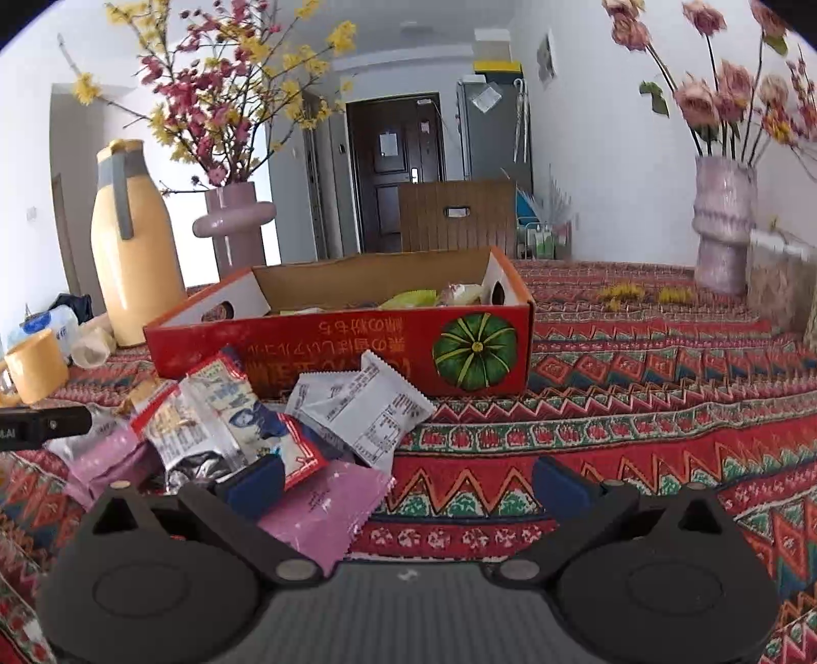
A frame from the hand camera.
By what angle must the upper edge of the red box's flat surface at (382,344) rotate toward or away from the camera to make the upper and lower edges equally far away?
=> turn it away from the camera by 26 degrees
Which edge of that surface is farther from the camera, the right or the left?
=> left
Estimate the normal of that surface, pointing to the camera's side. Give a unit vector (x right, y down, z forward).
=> x=-0.09, y=0.41, z=-0.91
